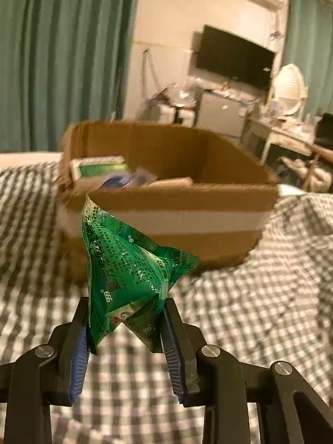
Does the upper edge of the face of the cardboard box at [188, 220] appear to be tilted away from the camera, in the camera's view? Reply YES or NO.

NO

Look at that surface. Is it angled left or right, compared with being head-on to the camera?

Right.

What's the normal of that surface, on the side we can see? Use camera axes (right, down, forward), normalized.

x=0.35, y=0.58, z=-0.73

